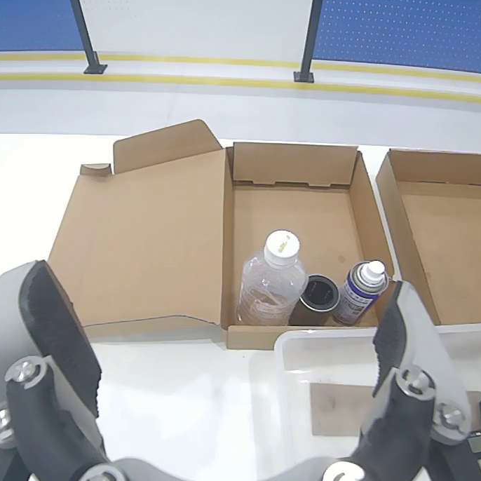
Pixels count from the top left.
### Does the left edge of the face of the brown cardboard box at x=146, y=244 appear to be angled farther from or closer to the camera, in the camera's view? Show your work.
Normal (right, down, forward): x=-0.24, y=-0.58, z=-0.78
Result: farther

